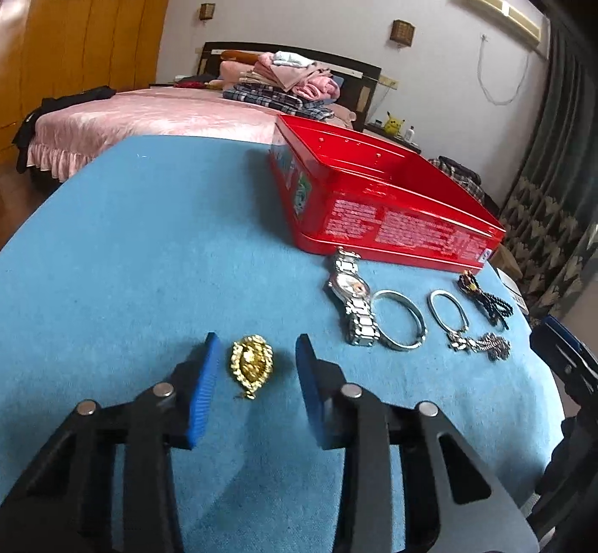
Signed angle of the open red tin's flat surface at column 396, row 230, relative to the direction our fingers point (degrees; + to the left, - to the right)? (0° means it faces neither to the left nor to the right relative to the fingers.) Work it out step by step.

Normal (right, down, forward): (0.17, 0.70, -0.69)
Fingers: (-0.16, -0.25, 0.95)
Result: -4

